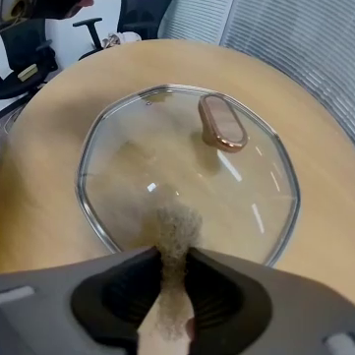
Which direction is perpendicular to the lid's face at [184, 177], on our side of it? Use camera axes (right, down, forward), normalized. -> x=0.15, y=-0.44, z=-0.89
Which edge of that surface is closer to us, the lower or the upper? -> Lower
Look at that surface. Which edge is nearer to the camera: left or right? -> Left
